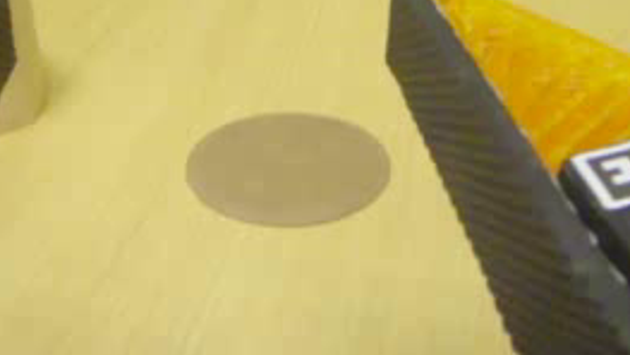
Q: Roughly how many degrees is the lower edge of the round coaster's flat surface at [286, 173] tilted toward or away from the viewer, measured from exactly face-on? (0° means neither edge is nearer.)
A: 42 degrees toward
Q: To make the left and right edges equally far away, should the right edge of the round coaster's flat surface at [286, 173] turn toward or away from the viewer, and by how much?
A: turn it 1 degree toward the viewer
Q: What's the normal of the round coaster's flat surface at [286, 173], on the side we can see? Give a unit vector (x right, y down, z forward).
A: [0.03, -0.66, -0.75]
